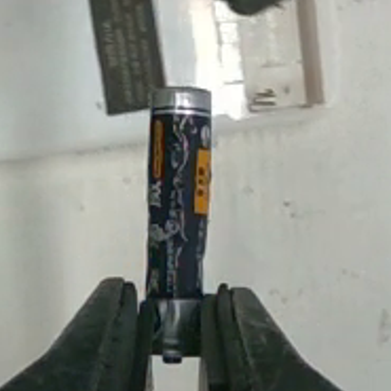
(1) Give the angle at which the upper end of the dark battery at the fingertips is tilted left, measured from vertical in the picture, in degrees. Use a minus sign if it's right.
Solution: -1
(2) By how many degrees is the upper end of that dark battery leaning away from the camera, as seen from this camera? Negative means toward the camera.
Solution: 0
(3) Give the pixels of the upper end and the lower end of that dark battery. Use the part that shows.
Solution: (180, 89) and (174, 360)
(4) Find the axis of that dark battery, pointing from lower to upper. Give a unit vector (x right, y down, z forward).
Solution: [0.02, -1.00, 0.03]
